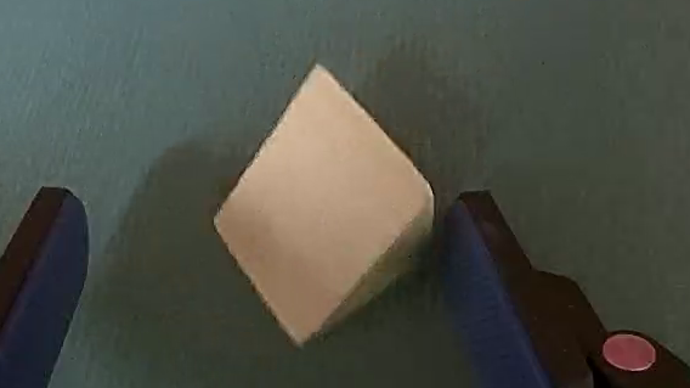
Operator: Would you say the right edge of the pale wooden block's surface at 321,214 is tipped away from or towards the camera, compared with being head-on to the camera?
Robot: Towards
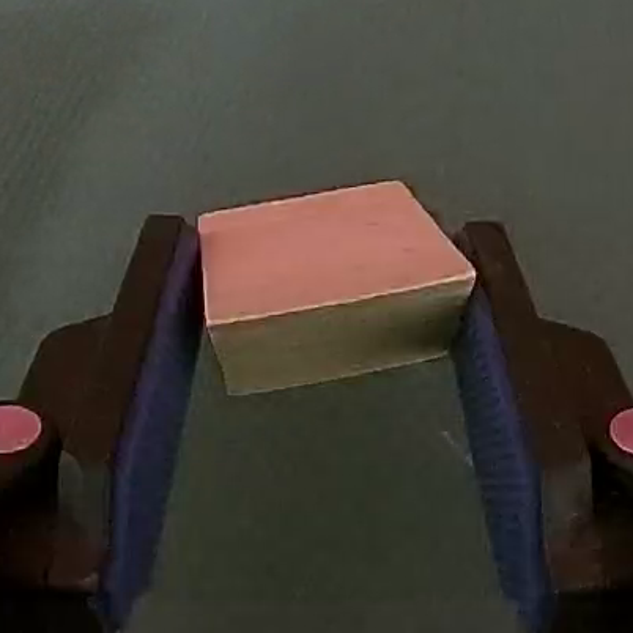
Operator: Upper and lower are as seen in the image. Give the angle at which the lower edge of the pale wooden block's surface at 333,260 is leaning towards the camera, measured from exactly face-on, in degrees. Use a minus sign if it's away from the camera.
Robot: 54
